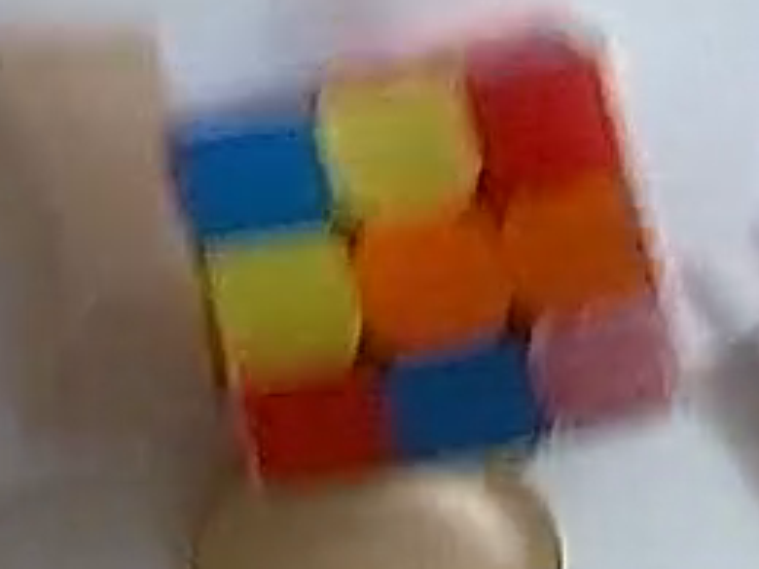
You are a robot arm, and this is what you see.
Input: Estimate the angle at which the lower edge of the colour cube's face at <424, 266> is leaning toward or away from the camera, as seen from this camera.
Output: 12 deg away.
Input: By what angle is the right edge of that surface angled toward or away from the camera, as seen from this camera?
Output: 0 deg.
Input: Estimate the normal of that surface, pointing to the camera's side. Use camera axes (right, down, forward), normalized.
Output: (-0.02, 0.21, -0.98)
